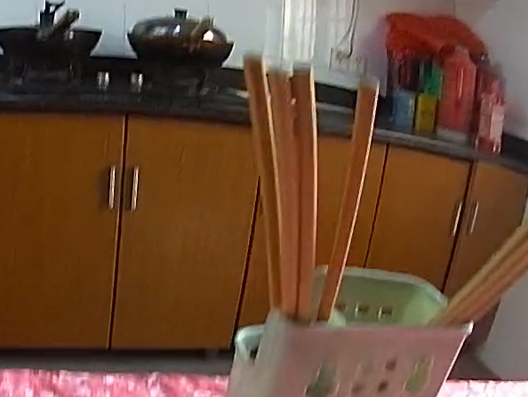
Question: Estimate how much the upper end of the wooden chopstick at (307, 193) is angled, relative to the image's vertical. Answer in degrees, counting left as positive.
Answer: 0

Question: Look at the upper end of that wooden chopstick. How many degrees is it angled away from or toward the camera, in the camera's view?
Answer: 39° toward

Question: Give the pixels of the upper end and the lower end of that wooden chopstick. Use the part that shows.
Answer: (302, 67) and (302, 321)

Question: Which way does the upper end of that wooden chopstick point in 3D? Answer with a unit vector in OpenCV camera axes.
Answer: x=-0.03, y=-0.79, z=-0.61

